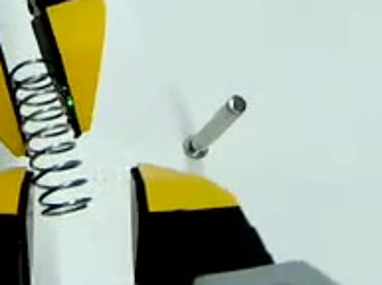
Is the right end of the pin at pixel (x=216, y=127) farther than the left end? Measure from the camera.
No.

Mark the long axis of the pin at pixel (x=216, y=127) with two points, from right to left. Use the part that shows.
(x=244, y=97) and (x=186, y=155)

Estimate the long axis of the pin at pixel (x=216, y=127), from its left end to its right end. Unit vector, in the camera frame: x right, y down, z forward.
[0.41, -0.41, -0.81]

